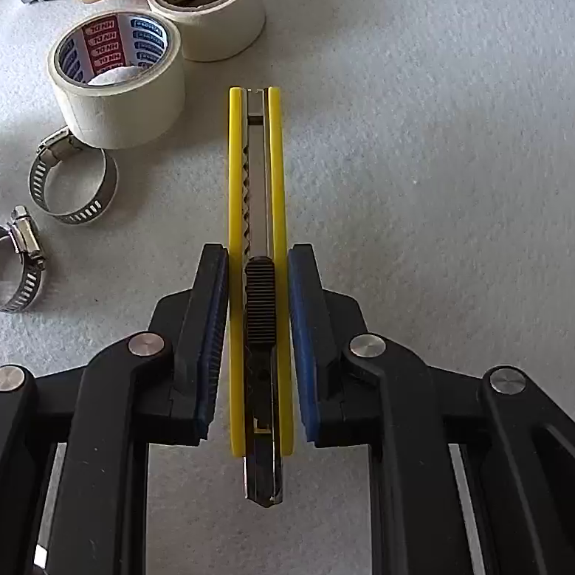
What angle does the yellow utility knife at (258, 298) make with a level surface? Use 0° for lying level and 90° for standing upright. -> 1 deg.
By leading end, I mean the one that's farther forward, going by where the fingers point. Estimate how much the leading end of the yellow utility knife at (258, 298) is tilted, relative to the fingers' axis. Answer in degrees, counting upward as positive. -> 47
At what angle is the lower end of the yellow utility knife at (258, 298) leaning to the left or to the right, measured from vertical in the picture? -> Right by 1 deg.
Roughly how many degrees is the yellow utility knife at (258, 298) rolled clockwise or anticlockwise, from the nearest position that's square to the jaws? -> Anticlockwise by 1 deg.
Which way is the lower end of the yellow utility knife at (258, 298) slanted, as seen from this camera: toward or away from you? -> Toward.
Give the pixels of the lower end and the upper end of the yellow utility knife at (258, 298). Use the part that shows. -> (260, 506) and (256, 86)
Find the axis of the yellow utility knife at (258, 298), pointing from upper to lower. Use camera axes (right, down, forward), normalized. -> (0.03, 0.99, -0.16)
